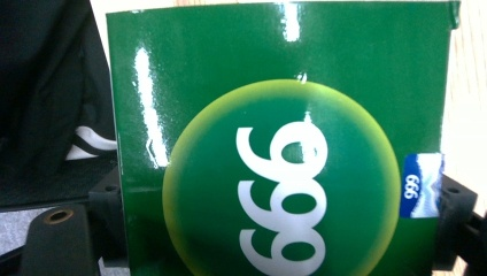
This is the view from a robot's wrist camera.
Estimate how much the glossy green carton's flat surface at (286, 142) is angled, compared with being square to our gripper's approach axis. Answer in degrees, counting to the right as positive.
-1

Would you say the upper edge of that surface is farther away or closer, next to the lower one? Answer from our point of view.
Closer.

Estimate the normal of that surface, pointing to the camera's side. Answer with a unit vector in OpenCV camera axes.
x=-0.01, y=0.16, z=-0.99

